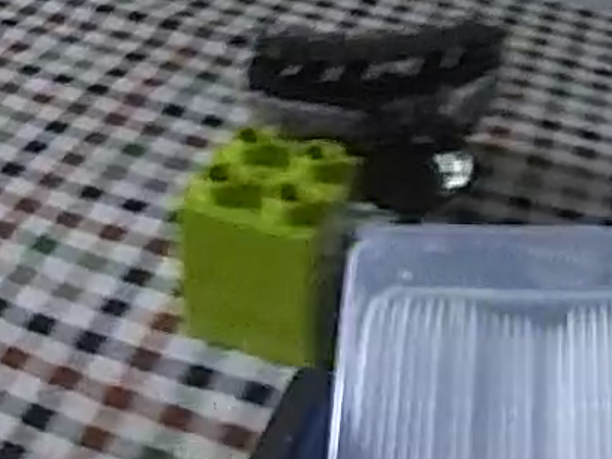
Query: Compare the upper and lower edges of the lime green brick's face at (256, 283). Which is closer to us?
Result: Upper.
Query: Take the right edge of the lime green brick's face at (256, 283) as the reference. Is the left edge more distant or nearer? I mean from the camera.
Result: More distant.
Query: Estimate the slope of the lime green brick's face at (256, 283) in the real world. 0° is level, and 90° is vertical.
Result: 89°.
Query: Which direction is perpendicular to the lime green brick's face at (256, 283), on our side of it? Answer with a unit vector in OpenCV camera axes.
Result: [-0.34, 0.58, -0.74]
